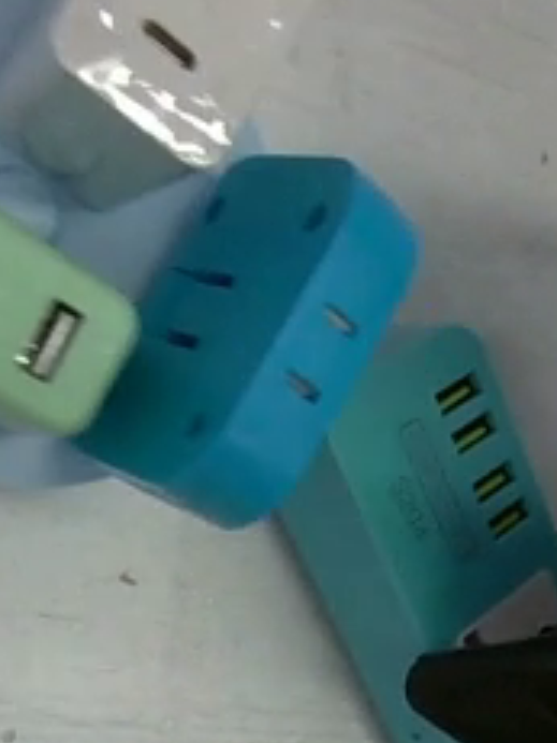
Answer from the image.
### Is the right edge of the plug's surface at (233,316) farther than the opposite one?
No

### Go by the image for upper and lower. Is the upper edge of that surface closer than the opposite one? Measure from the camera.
No

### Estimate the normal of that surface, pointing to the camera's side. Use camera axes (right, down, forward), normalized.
[-0.69, -0.55, -0.48]

